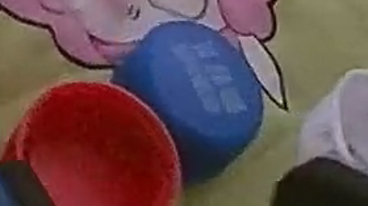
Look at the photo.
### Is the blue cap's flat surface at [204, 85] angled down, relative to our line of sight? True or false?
false

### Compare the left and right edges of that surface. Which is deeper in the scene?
the right edge

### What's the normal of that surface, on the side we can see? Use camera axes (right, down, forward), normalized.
[0.47, -0.50, -0.72]

